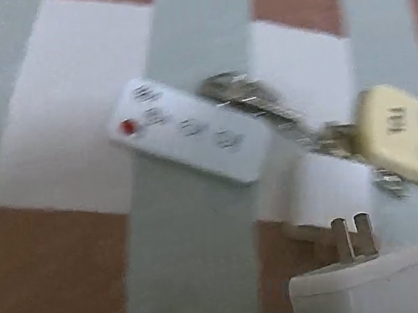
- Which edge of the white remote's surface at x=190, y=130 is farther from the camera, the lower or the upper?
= upper
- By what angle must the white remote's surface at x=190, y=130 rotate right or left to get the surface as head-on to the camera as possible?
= turn it 8° left
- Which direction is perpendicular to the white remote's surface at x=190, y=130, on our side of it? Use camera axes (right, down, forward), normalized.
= (0.15, -0.41, -0.90)
